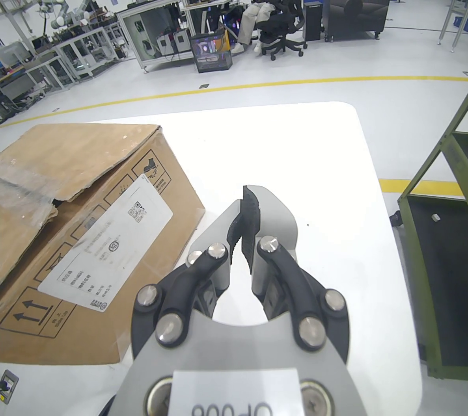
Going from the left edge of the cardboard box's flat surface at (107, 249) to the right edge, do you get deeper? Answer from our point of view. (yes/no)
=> yes
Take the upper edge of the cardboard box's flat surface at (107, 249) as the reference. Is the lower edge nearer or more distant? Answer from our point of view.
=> more distant
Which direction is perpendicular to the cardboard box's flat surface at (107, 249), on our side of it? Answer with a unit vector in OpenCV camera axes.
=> (0.89, 0.20, -0.40)
